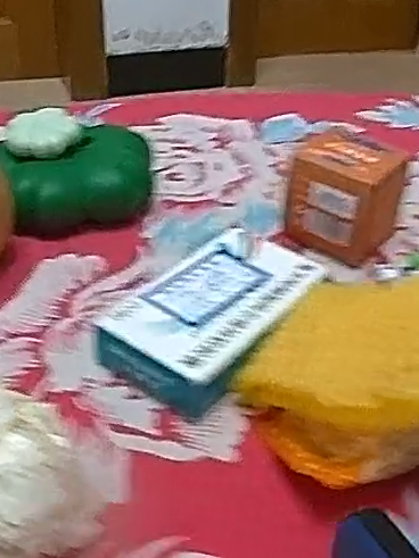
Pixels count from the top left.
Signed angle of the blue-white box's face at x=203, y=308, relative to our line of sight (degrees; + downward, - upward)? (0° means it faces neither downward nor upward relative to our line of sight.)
-52
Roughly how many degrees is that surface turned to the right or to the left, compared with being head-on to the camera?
To the right by 5°
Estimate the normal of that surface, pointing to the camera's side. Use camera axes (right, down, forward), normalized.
x=0.06, y=-0.81, z=-0.59
